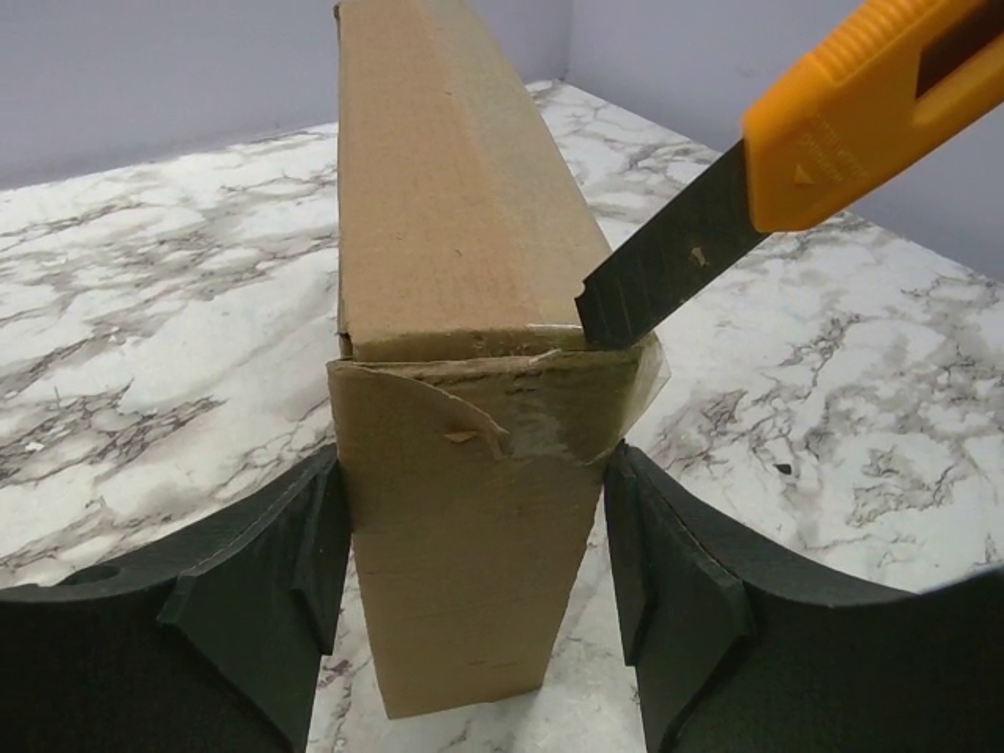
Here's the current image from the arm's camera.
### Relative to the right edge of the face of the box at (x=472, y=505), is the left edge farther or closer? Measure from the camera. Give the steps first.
Normal (right, down, forward): [0.18, 0.67, -0.72]
Result: Closer

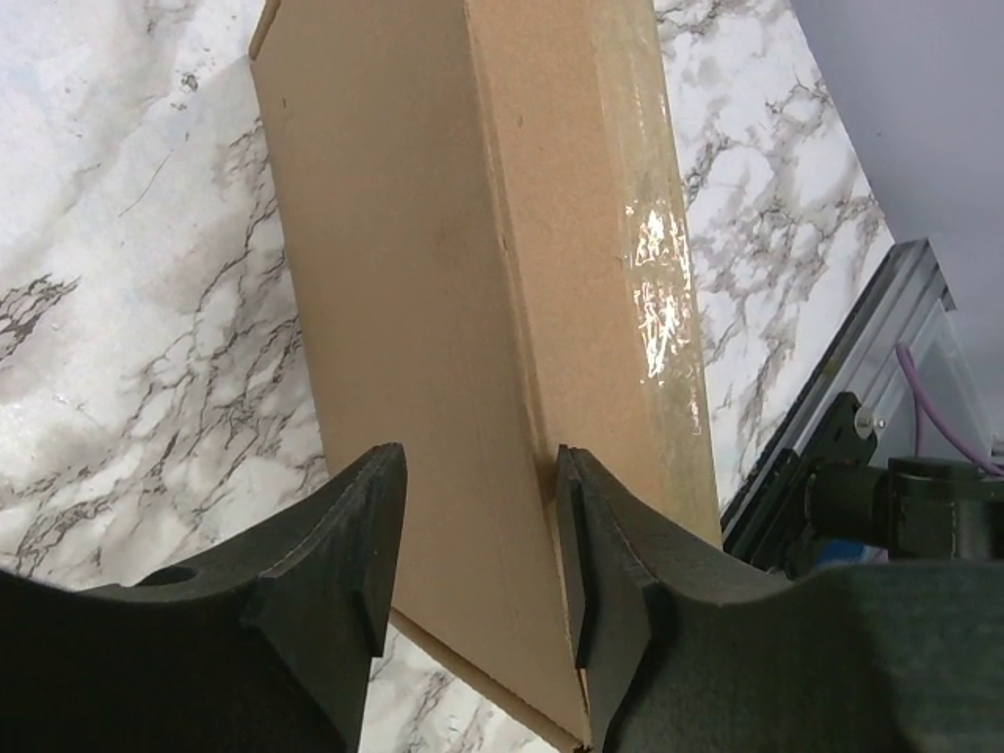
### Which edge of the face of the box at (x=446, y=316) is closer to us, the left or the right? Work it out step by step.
Normal (right, down, forward): [-0.82, 0.17, -0.54]
Result: Right

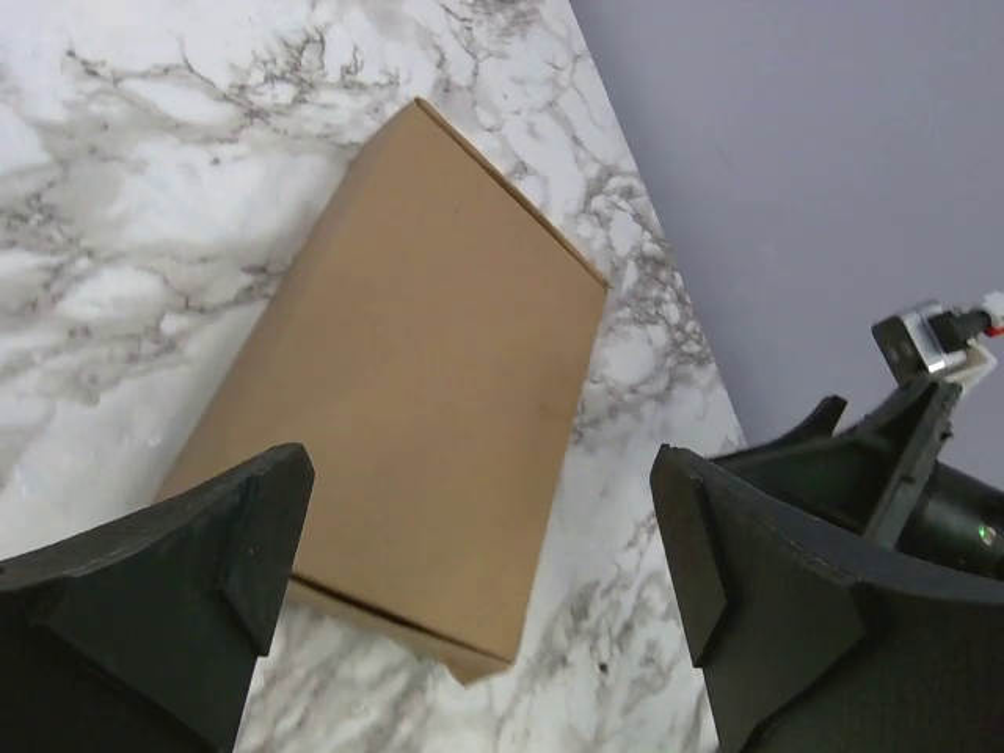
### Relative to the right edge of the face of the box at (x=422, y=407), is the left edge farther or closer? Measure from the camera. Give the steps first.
Normal (right, down, forward): [0.68, -0.19, -0.71]
Result: Closer

